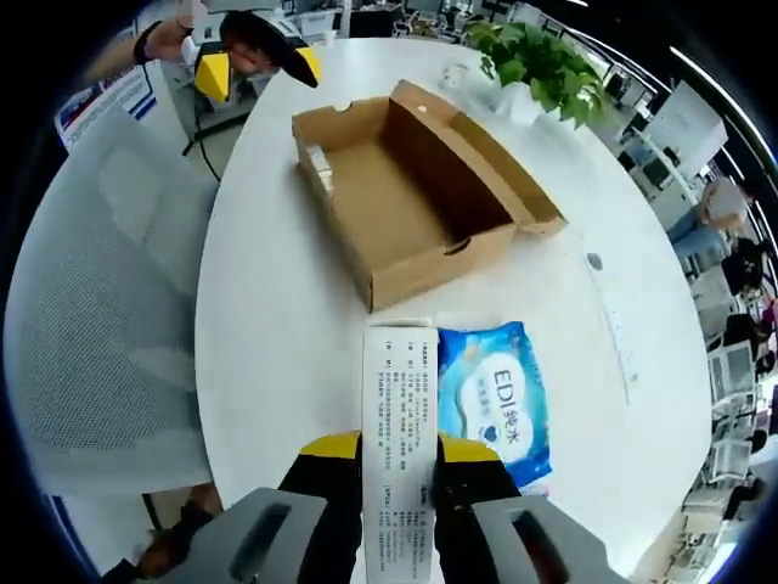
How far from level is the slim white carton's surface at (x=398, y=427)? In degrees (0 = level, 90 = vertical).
2°.
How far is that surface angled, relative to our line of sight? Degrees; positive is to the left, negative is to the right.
-4
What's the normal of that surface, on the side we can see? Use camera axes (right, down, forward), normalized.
(0.04, -0.39, -0.92)
